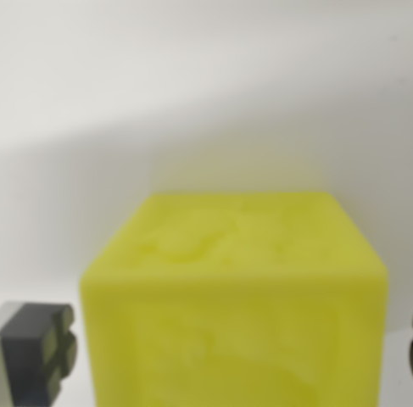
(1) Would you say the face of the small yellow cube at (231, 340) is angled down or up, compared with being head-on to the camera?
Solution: Down
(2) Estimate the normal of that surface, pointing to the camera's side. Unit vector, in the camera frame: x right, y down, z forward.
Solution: x=-0.04, y=0.25, z=-0.97
